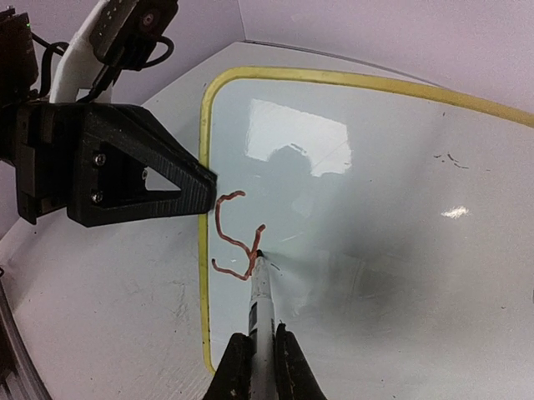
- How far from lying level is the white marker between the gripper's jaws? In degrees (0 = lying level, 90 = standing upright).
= 34 degrees
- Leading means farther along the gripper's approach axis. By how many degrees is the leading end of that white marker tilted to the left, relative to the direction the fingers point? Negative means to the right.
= 0
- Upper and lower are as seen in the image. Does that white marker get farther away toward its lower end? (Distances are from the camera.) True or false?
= false
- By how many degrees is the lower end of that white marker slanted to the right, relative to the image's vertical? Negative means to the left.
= 1
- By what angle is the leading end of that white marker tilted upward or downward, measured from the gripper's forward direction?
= downward by 8 degrees
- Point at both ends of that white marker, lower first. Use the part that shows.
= (263, 399) and (261, 251)
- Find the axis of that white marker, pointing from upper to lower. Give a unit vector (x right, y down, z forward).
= (0.03, 0.30, -0.95)
